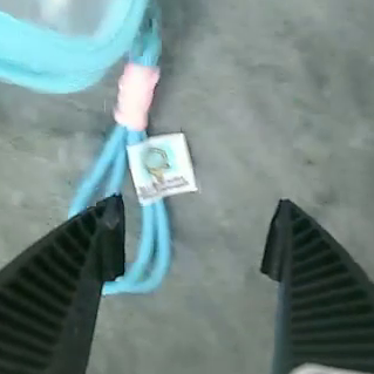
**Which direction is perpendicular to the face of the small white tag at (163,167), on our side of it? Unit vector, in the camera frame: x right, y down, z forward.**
[0.11, 0.26, -0.96]

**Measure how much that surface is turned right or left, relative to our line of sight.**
4 deg right

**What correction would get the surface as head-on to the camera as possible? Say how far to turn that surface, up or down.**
turn it 13 deg up

